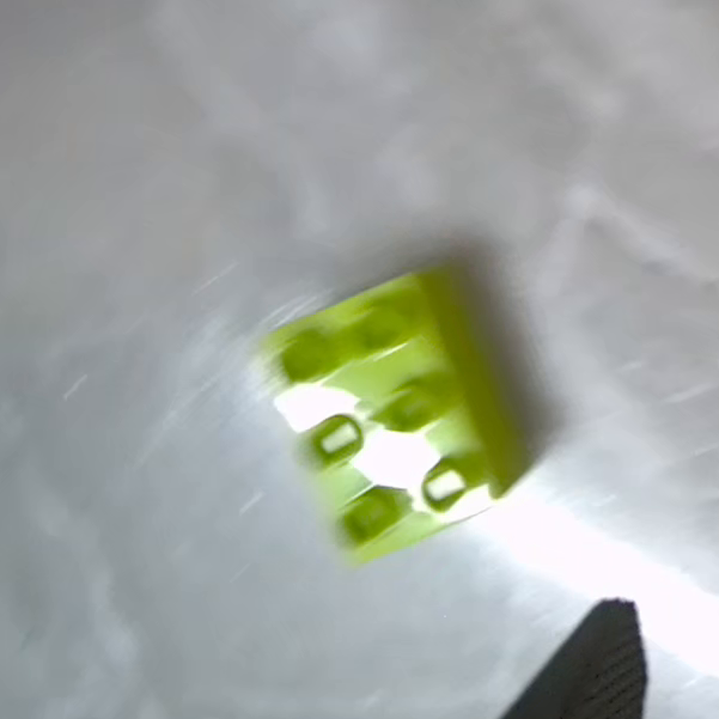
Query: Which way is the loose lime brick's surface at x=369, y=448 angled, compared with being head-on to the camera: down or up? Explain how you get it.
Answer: Normal (right, down, forward): (-0.45, 0.20, -0.87)
Result: down
